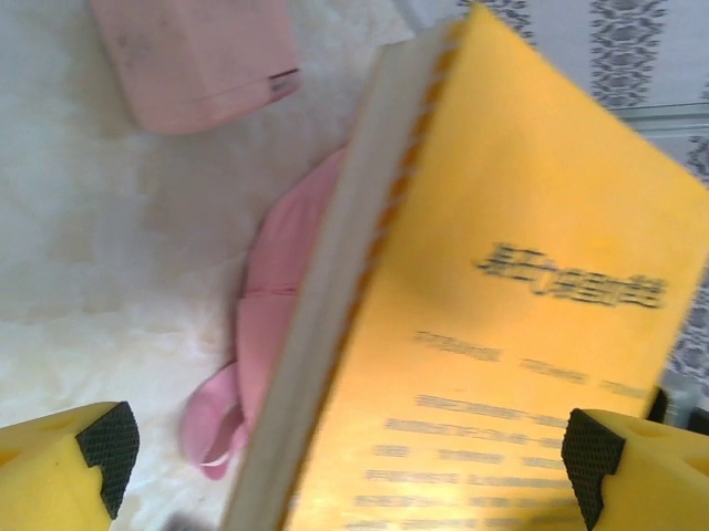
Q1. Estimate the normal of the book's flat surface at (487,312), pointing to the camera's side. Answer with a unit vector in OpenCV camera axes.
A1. (0.43, 0.21, -0.88)

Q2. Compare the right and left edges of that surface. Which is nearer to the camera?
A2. Left.

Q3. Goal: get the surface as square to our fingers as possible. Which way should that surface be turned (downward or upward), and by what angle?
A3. Turn it 12 deg down.

